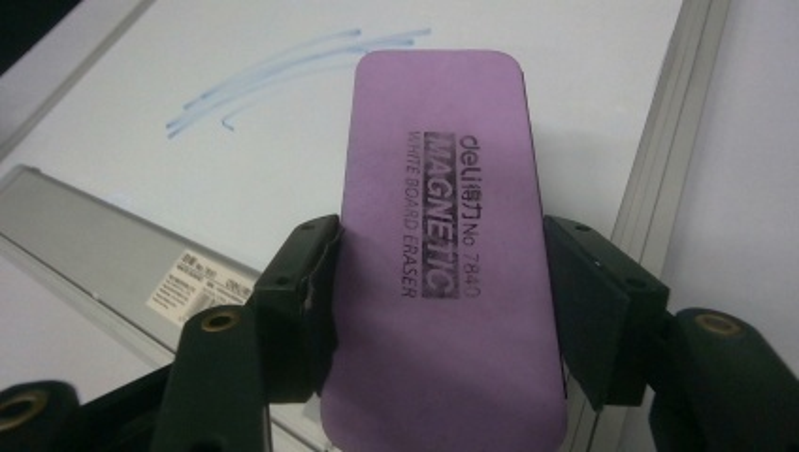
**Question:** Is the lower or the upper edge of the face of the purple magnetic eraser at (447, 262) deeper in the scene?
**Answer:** The upper edge

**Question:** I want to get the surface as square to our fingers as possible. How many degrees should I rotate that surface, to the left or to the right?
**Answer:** Turn it 5 deg to the right

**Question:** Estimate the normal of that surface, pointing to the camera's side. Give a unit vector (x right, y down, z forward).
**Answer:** x=-0.06, y=-0.38, z=-0.92

